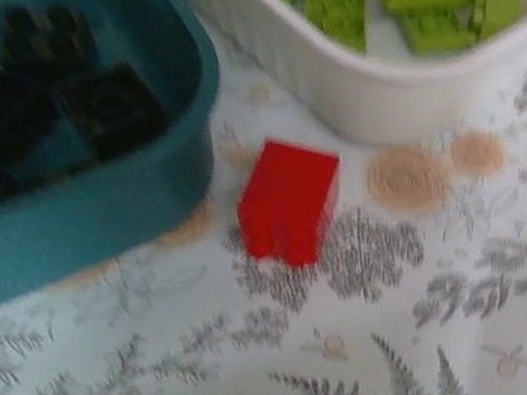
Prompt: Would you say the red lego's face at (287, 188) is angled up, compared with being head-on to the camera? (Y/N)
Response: Y

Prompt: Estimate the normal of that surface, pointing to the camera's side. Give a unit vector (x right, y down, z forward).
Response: (-0.07, -0.56, -0.83)

